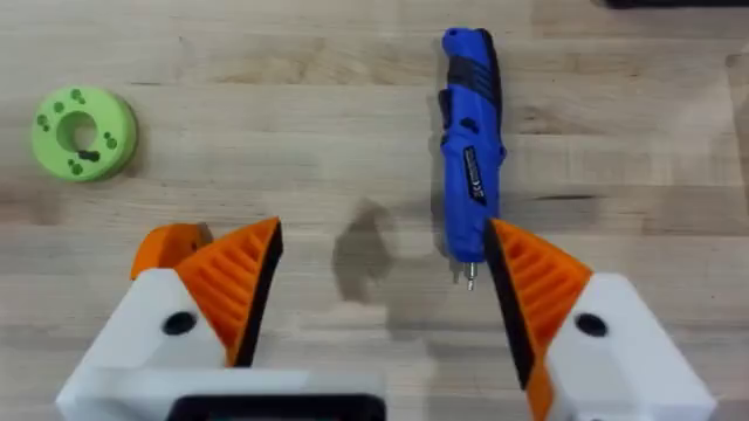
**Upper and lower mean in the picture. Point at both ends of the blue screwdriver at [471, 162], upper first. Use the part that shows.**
[477, 26] and [465, 289]

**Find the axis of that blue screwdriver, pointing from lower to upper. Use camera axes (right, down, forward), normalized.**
x=0.06, y=-0.99, z=0.08

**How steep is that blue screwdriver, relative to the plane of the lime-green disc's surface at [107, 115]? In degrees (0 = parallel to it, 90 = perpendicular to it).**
2°

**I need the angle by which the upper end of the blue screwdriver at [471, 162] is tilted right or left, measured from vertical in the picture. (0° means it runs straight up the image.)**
right by 3°

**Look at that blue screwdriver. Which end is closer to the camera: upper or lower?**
lower

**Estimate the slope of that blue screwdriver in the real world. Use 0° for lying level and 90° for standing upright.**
2°

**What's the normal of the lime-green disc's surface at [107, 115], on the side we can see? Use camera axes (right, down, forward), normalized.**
x=-0.04, y=-0.05, z=-1.00

